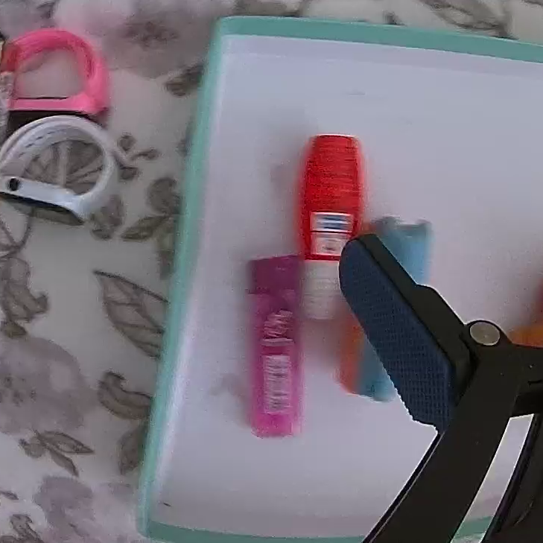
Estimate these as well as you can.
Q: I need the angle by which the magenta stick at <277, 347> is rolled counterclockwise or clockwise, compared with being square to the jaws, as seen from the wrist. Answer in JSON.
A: {"direction": "none", "degrees": 0}
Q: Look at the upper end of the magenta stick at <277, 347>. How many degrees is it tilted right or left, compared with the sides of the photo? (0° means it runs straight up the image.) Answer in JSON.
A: {"direction": "right", "degrees": 1}
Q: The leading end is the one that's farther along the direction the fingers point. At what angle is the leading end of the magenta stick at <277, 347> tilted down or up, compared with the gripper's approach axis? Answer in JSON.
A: {"direction": "up", "degrees": 54}
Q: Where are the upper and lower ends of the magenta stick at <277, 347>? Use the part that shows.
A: <276, 255> and <274, 437>
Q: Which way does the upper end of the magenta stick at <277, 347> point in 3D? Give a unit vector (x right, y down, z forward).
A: x=-0.04, y=-1.00, z=-0.01
